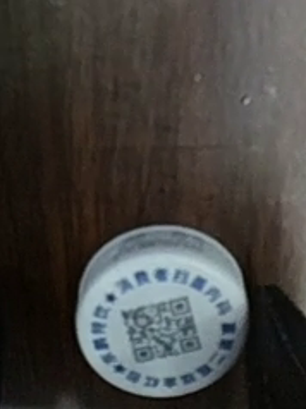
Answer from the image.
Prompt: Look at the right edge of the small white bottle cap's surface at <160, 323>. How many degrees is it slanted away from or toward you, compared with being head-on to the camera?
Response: 1 deg away from me

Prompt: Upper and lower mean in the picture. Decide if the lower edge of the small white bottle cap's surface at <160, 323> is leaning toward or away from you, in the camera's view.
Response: Away from me

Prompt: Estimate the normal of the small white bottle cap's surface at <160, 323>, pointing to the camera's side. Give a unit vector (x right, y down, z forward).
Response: [0.00, 0.26, -0.96]

